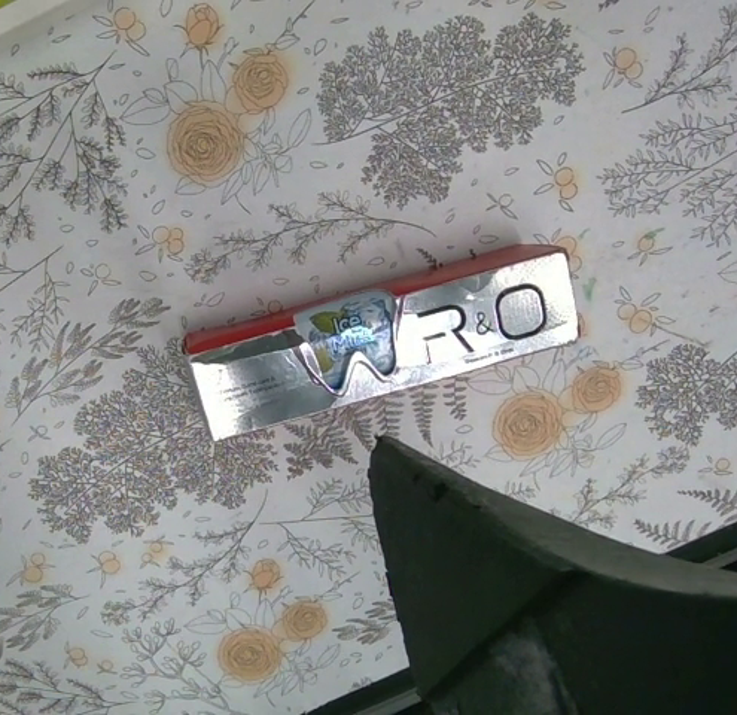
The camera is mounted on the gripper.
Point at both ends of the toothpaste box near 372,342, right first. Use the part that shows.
574,281 and 198,395

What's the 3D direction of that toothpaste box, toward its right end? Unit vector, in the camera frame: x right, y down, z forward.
x=0.94, y=-0.29, z=0.19

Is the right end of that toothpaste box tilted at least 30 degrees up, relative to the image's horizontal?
No.

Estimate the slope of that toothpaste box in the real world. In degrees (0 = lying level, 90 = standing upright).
1 degree.

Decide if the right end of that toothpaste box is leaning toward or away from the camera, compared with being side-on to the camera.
Away from the camera.

